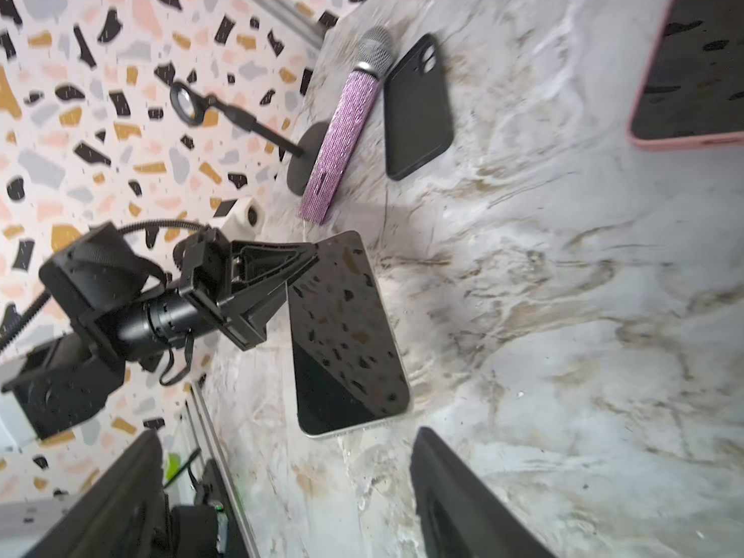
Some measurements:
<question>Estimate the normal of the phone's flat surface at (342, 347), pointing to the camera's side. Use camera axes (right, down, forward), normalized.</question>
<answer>(-0.05, -0.63, -0.77)</answer>
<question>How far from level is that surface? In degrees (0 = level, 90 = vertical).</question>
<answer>44°</answer>
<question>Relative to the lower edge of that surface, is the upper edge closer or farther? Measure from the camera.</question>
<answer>farther</answer>
